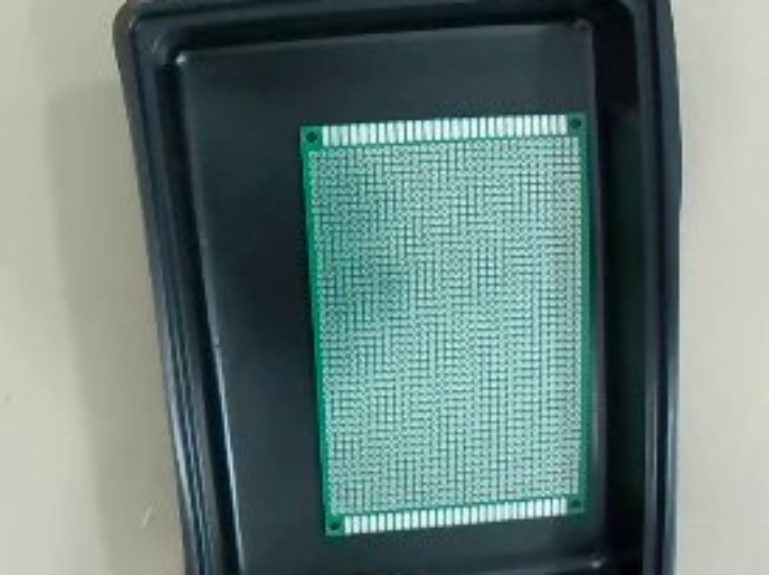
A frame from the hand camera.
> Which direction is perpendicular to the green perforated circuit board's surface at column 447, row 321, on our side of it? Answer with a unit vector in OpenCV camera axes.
[0.11, 0.20, -0.97]
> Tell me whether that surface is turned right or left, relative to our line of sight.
Right.
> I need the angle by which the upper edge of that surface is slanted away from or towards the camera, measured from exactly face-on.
Towards by 13 deg.
